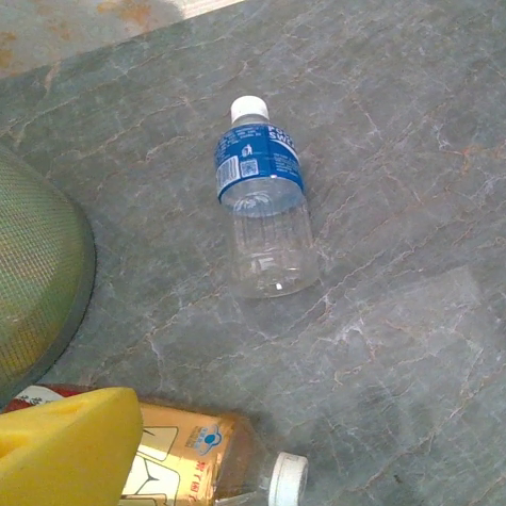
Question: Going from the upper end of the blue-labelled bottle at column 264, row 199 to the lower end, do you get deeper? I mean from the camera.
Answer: no

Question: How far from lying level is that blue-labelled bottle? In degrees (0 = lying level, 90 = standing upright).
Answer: 3°

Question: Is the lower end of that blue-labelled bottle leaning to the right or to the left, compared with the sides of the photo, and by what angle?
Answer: right by 11°

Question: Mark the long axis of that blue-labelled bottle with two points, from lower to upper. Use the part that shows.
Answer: column 283, row 296 and column 243, row 96

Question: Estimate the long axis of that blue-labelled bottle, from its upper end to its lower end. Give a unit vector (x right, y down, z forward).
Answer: x=0.17, y=0.93, z=-0.34

